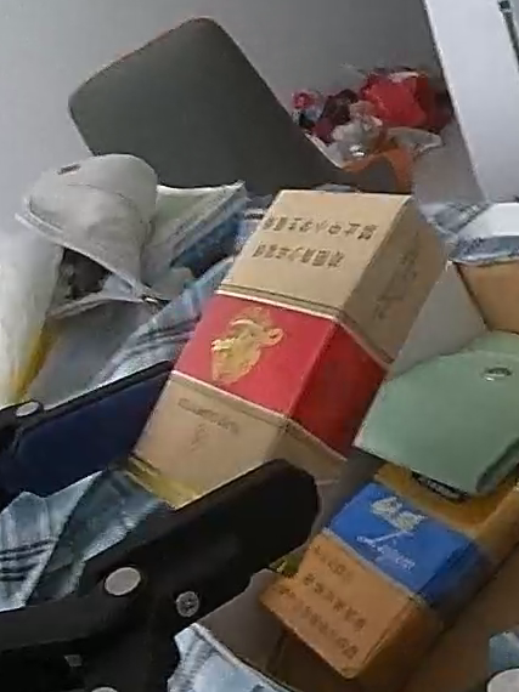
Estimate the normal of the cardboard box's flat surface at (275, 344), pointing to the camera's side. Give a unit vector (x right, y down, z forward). [-0.65, -0.51, -0.56]
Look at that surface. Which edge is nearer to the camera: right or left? right
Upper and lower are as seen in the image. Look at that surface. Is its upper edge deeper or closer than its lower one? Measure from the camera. deeper
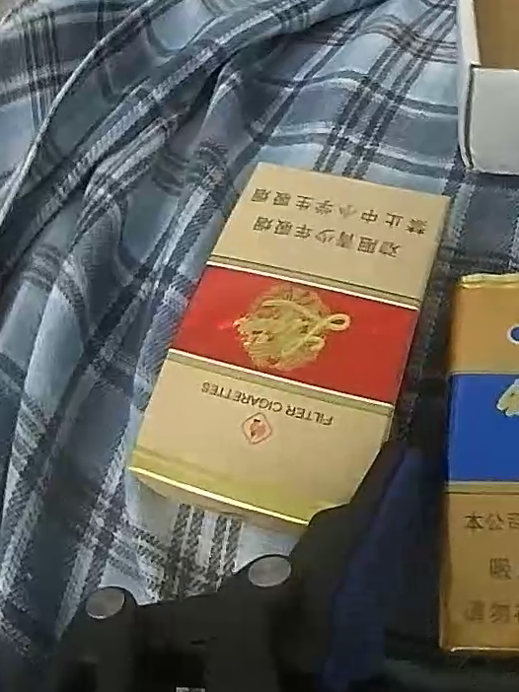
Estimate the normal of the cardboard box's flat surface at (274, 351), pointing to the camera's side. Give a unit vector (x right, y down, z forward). [-0.25, -0.48, -0.84]
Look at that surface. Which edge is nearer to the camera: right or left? right
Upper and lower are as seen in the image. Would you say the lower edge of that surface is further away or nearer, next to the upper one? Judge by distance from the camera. nearer
